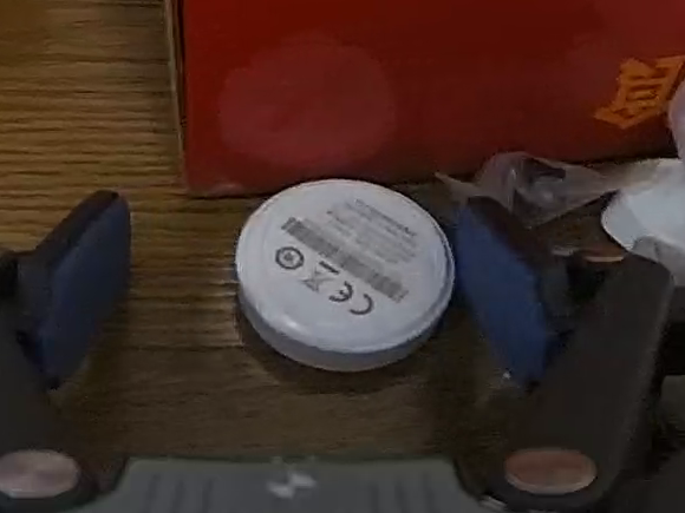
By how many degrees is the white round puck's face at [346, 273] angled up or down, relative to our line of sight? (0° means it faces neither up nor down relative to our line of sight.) Up by 32°
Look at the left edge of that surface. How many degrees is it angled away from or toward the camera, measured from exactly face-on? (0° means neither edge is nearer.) Toward the camera by 8°
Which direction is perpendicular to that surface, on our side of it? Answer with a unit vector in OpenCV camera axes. x=0.11, y=-0.54, z=-0.84
